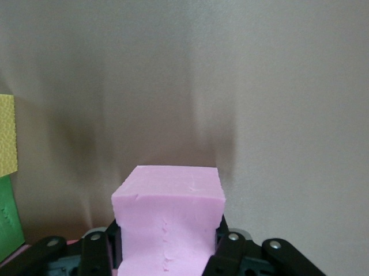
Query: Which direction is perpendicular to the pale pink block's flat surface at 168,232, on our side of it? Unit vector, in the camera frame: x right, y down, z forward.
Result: x=-0.01, y=0.22, z=-0.98
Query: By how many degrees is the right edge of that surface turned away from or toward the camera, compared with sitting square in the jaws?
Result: 0°
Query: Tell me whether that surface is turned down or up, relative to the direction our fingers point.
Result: down
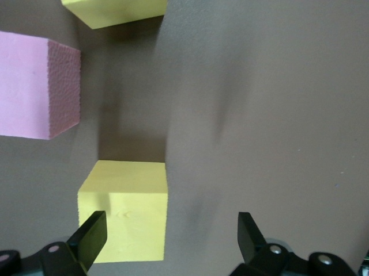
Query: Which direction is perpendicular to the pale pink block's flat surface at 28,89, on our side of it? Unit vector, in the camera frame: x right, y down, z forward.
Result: x=0.14, y=0.25, z=-0.96
